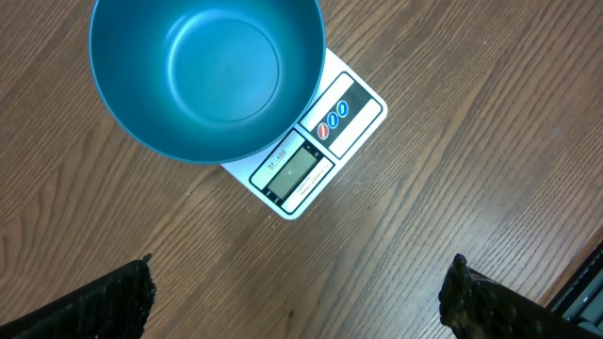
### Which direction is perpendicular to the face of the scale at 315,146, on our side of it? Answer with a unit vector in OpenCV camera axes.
[0.08, 0.09, -0.99]

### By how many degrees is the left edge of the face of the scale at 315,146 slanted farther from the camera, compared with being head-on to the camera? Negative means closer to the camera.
-7

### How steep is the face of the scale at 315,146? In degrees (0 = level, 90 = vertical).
7 deg

